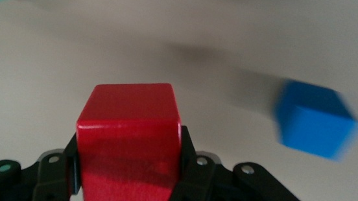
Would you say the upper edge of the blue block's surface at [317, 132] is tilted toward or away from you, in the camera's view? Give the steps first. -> Normal (right, down, forward): (-0.19, 0.56, -0.81)
Result: Toward.
